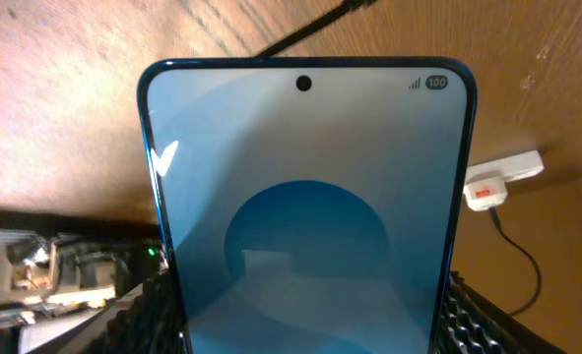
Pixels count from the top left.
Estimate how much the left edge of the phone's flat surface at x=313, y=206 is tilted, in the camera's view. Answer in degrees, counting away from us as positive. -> 2
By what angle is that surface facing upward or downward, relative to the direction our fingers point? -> Upward by 8°
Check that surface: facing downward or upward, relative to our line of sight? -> Downward
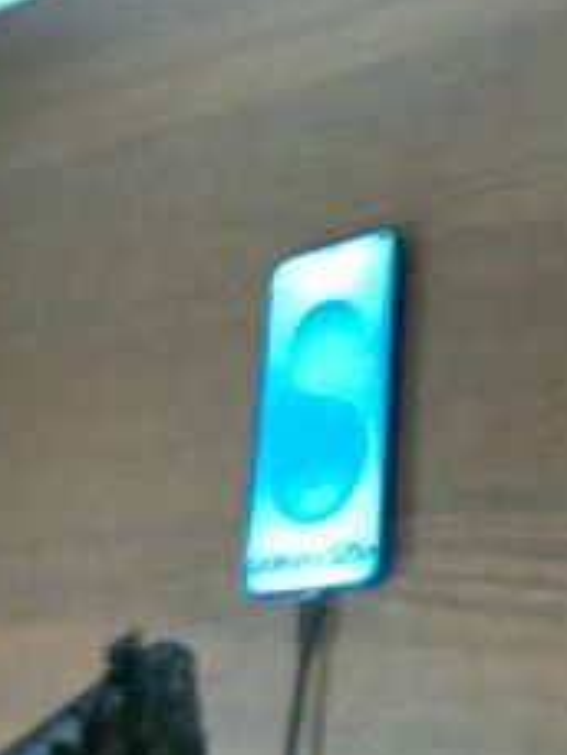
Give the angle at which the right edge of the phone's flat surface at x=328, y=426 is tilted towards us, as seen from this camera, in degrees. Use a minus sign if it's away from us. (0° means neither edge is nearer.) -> 42
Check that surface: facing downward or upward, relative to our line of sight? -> Upward
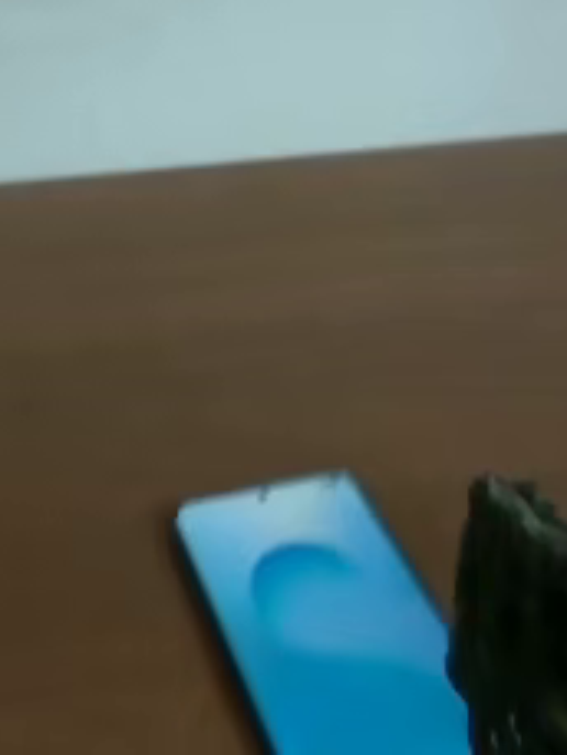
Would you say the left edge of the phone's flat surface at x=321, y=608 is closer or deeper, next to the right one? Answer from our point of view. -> Closer
